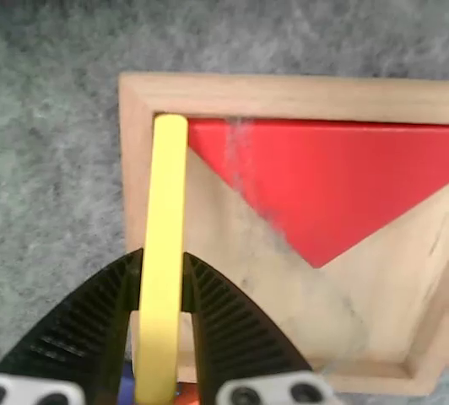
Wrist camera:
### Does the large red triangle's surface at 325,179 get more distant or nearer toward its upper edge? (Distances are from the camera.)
Nearer.

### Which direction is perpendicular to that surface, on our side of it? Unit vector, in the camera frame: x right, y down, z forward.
[0.06, 0.45, -0.89]

